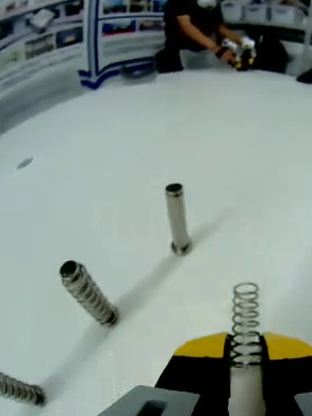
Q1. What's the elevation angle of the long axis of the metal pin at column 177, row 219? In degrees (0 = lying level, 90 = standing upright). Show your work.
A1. Ends: upper column 172, row 183; lower column 183, row 255
Axis, lower to upper (right, down, forward): [-0.17, -0.75, -0.64]
Up: [-0.16, -0.76, -0.63]
Result: 89°

